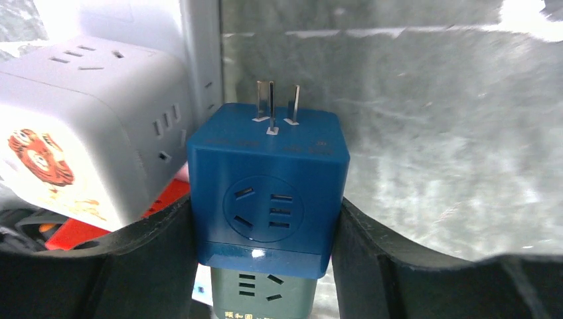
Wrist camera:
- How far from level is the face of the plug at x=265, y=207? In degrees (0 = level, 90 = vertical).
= 23 degrees
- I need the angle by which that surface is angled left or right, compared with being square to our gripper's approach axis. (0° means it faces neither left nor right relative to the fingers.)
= left by 4 degrees
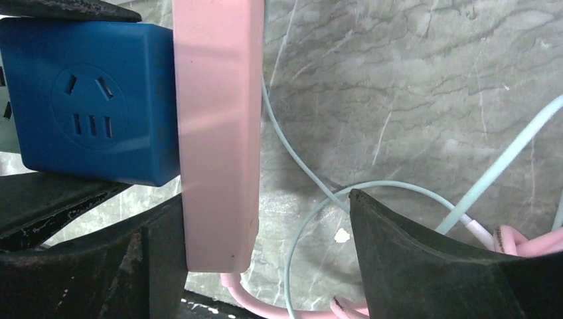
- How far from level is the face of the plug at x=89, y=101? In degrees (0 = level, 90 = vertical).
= 21 degrees
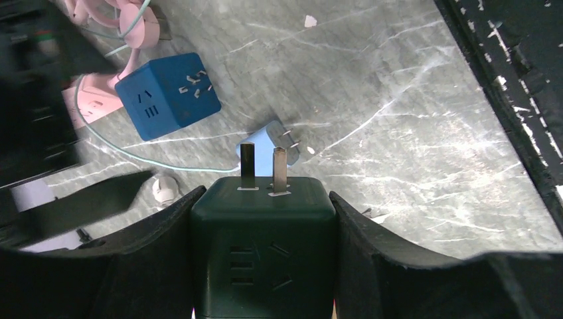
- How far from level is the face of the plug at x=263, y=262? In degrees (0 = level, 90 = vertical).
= 32 degrees
